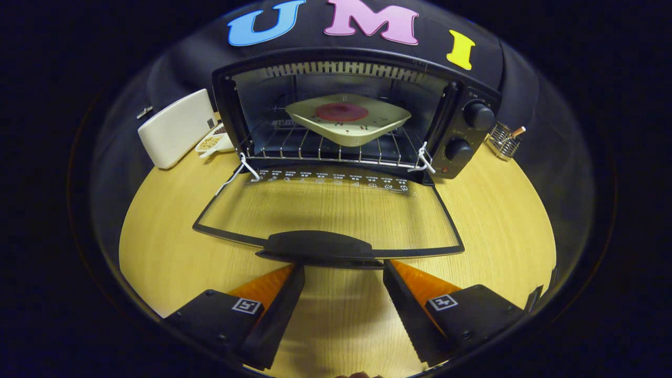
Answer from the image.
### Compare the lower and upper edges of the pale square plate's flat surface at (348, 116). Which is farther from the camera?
upper

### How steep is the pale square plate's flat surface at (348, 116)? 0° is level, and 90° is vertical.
3°

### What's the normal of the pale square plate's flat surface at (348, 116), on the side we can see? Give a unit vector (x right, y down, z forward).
x=0.02, y=-0.56, z=-0.83

